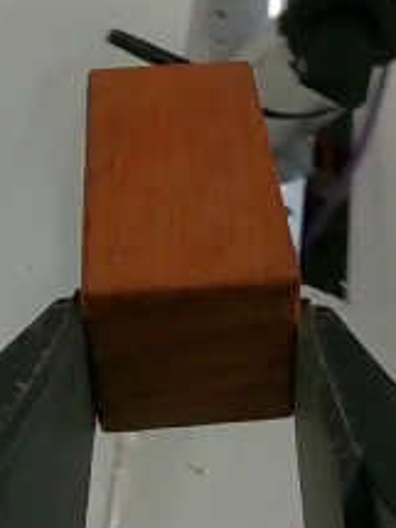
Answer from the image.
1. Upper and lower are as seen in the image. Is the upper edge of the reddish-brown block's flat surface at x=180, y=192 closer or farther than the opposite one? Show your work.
Normal (right, down, forward): [-0.06, -0.74, -0.67]
Result: Farther.
